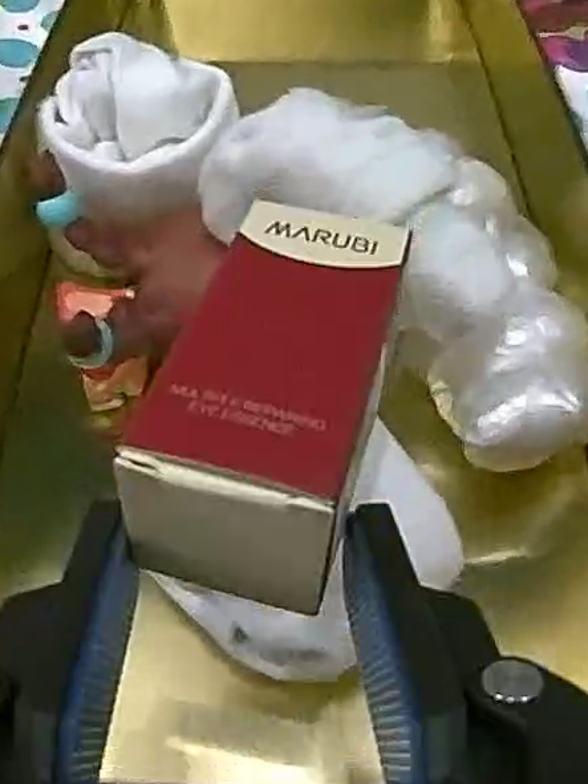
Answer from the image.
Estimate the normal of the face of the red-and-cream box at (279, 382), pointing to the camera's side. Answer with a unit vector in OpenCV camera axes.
(0.11, -0.58, -0.81)
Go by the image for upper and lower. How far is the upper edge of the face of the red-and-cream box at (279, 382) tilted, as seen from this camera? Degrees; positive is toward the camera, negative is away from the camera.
-36
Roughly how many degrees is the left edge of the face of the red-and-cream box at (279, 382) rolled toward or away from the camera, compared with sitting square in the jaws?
2° toward
